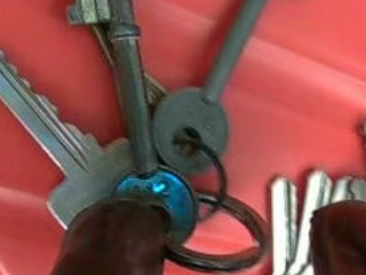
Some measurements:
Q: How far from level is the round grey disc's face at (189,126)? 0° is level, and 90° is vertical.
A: 5°
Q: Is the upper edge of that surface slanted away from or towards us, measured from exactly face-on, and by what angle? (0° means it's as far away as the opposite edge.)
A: towards by 4°
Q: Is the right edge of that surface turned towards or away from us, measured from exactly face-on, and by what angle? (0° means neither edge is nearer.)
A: away by 21°
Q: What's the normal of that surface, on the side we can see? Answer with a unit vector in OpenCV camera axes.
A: x=0.35, y=0.09, z=-0.93
